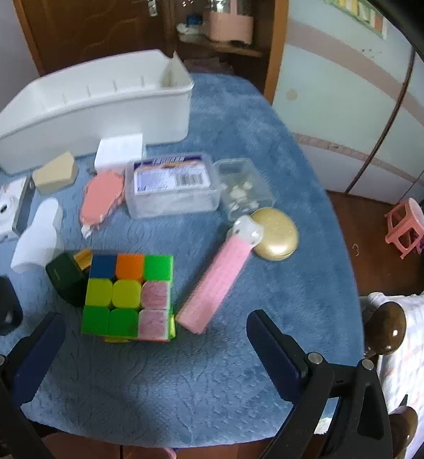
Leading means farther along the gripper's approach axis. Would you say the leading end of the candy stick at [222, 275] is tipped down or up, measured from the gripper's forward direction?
up
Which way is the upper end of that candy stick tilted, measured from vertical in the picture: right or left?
right
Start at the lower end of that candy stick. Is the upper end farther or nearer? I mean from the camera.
farther
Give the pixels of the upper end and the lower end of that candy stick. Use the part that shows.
[253, 219] and [186, 329]
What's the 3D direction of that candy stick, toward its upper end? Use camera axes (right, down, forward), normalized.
[0.49, -0.74, 0.45]
